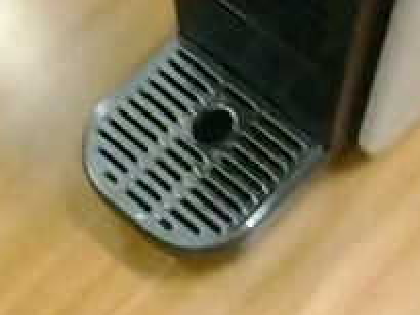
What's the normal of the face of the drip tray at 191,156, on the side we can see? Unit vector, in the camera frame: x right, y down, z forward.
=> (-0.06, -0.56, -0.83)
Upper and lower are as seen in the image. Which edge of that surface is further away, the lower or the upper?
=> Upper
